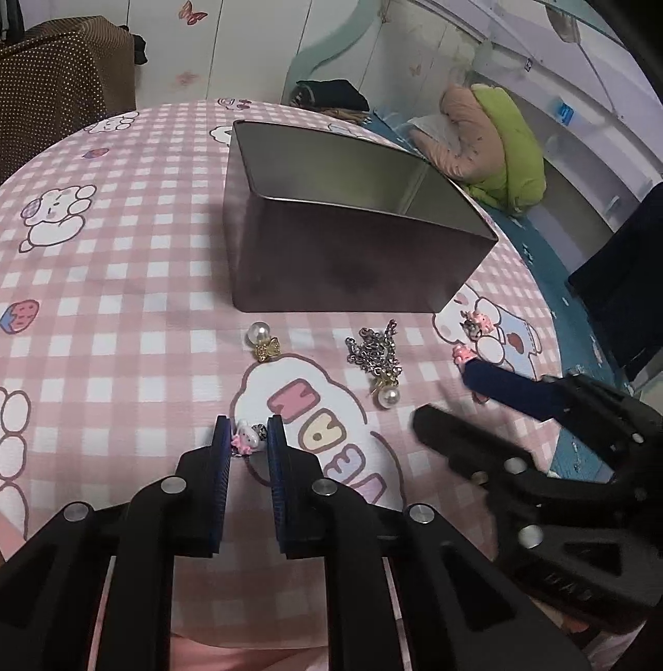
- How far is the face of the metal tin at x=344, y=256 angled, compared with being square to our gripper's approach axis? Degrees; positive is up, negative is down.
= -44
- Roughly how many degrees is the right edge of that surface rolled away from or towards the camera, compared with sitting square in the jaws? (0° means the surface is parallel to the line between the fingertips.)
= 7° away from the camera.
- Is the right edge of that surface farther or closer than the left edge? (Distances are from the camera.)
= Farther.
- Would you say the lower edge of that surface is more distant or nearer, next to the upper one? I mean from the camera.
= More distant.
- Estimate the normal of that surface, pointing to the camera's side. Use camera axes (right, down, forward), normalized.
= x=0.25, y=0.83, z=-0.49
